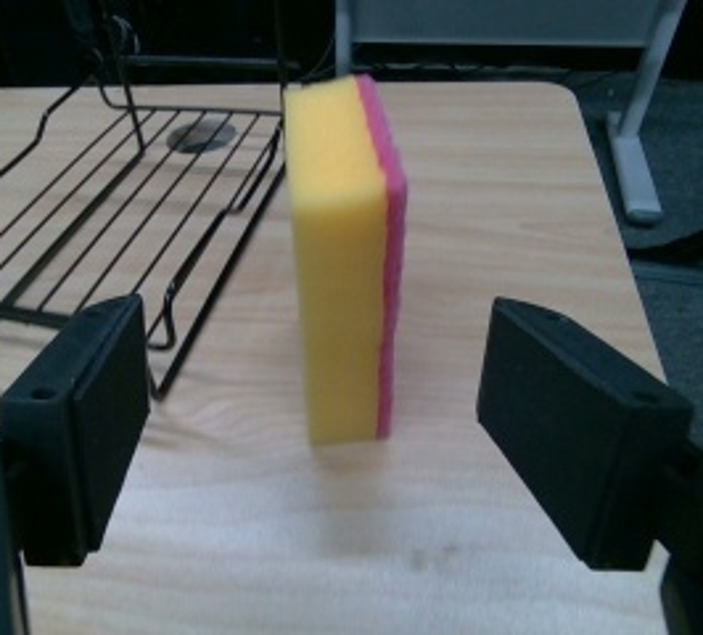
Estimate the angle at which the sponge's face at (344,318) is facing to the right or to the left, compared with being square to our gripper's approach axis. To the right by 1°
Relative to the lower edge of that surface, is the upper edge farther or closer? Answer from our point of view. Closer
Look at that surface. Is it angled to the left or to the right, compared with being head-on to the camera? To the right
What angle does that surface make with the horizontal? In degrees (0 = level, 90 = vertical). 89°
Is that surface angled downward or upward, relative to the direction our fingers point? Downward
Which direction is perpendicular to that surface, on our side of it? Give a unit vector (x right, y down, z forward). [0.11, 0.71, -0.69]
